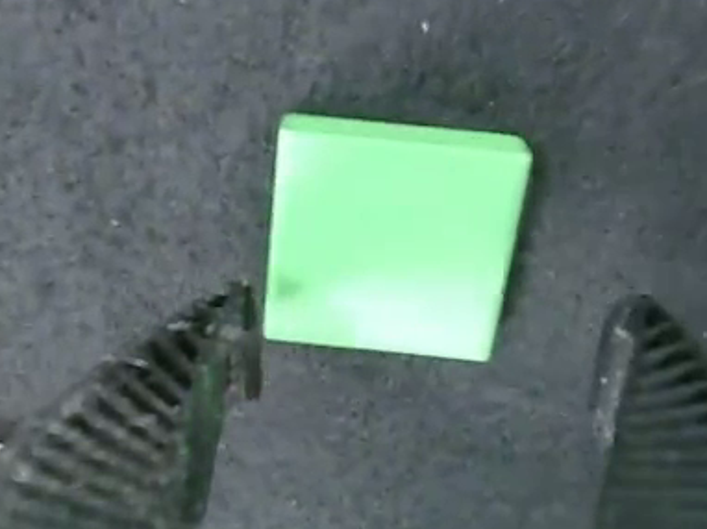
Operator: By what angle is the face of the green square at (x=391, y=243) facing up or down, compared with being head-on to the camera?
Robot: 27° down
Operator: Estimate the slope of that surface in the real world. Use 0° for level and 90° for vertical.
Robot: 0°
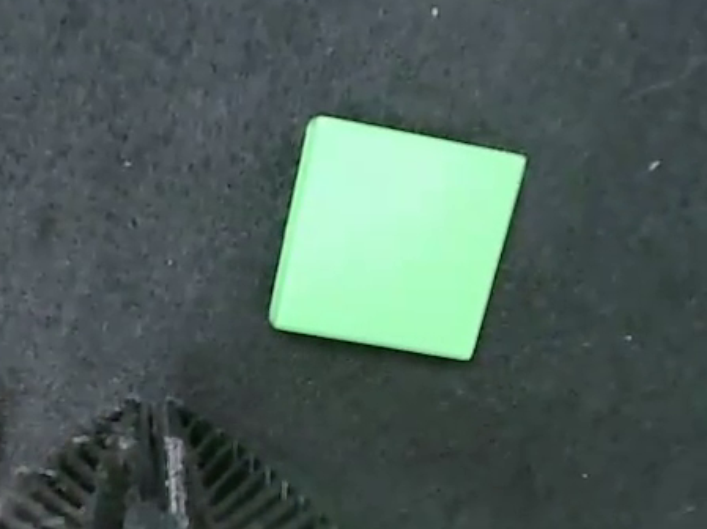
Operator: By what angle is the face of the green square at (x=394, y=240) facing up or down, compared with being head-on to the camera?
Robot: 6° down
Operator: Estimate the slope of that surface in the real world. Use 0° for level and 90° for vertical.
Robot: 0°
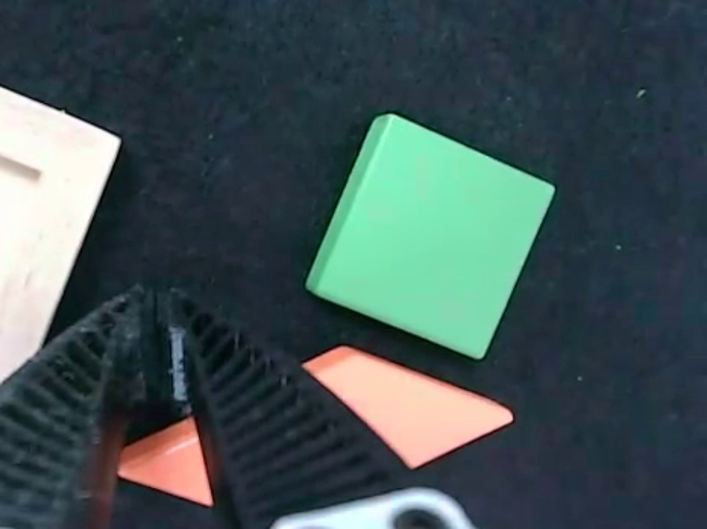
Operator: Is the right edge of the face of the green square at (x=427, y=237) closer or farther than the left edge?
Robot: farther
